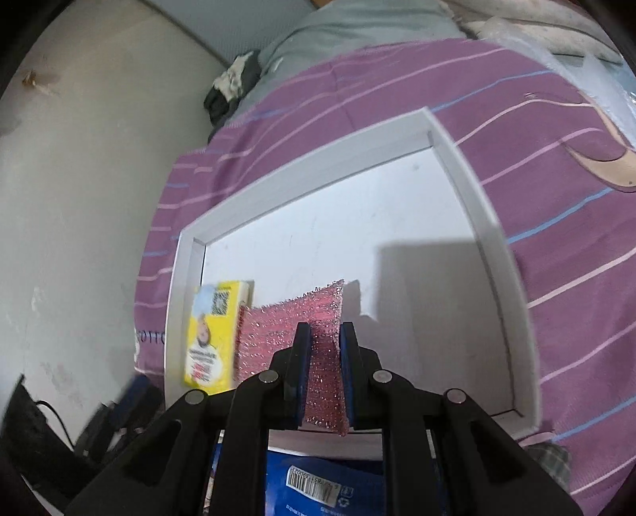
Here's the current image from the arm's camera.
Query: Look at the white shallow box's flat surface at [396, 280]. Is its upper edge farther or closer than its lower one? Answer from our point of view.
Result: farther
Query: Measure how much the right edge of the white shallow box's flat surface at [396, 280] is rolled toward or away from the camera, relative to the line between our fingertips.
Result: toward the camera by 30°
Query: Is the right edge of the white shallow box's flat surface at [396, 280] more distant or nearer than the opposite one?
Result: nearer
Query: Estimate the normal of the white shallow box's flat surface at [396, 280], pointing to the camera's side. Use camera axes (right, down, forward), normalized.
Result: [-0.51, -0.36, -0.78]
